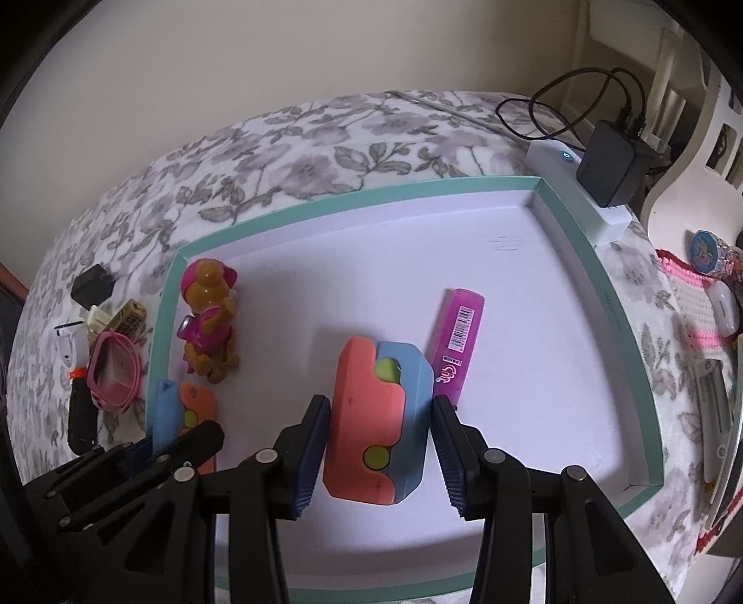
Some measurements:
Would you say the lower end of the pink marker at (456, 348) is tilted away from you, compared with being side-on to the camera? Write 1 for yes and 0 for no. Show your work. Ends: lower (440, 405); upper (469, 290)
Axis, upper to lower (right, down, forward): x=-0.34, y=0.83, z=-0.45
Result: 0
